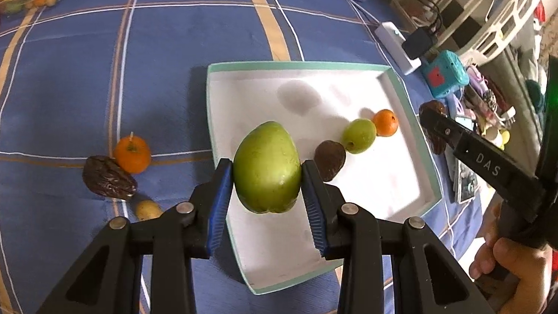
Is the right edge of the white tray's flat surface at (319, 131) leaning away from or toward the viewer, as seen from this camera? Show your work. Normal (right, down, forward): [0.33, -0.27, -0.91]
Result: away
